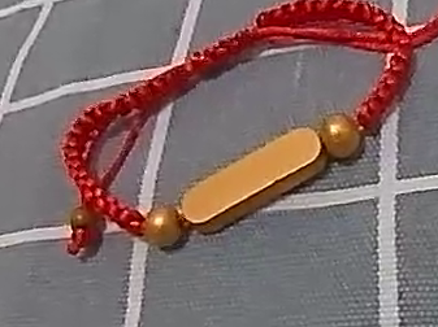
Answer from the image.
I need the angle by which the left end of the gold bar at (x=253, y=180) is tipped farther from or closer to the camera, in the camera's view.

5° farther.

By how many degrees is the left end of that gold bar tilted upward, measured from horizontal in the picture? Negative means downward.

-29

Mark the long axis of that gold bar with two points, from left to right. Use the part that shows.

(x=184, y=219) and (x=323, y=143)

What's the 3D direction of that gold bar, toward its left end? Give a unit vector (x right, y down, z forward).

[-0.88, 0.47, 0.11]

